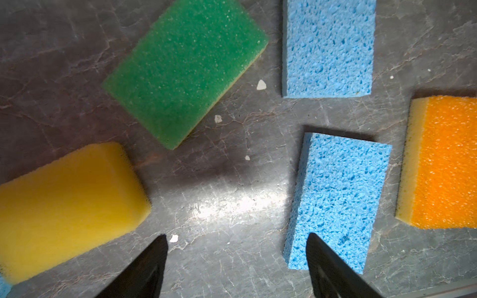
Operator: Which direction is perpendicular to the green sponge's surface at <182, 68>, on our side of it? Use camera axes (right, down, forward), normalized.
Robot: (0.09, 0.11, -0.99)
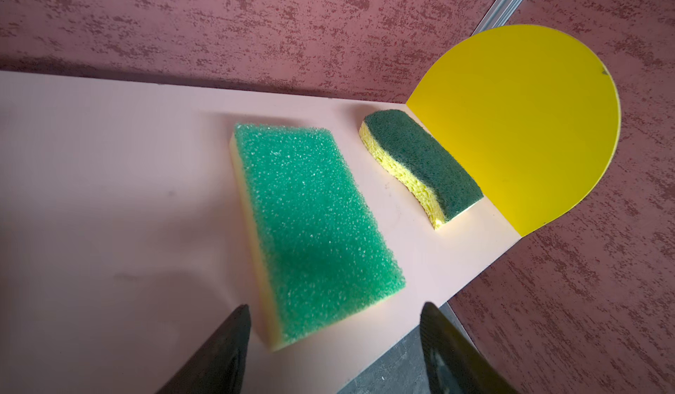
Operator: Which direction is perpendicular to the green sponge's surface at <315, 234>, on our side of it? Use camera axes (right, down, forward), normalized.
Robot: (0.39, -0.57, -0.72)
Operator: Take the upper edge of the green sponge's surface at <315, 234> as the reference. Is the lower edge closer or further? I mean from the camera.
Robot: closer
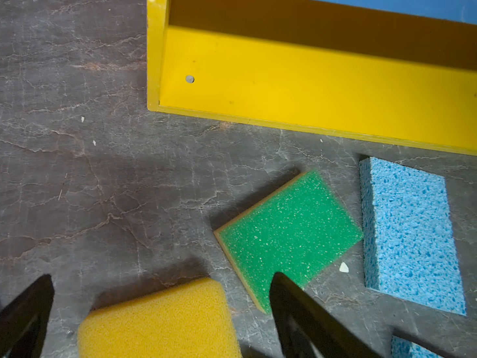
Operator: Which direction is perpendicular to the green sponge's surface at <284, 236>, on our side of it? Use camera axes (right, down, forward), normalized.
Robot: (0.37, -0.24, -0.90)
